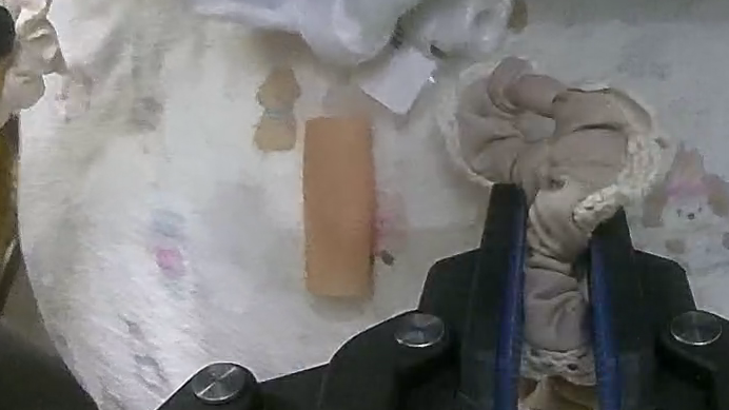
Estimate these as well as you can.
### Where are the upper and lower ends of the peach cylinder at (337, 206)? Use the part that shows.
(337, 111) and (340, 300)

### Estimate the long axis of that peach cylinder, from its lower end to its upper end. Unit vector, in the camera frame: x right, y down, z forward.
x=0.00, y=-1.00, z=0.05

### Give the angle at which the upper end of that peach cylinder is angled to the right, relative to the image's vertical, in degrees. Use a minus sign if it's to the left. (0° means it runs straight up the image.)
-1

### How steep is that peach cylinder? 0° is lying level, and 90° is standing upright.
1°

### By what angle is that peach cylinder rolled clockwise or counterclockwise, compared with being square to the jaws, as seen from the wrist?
CCW by 4°

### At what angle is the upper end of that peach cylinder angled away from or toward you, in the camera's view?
away by 3°

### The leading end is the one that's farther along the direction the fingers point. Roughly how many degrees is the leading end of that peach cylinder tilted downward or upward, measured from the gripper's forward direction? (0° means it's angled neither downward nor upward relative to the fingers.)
up by 58°

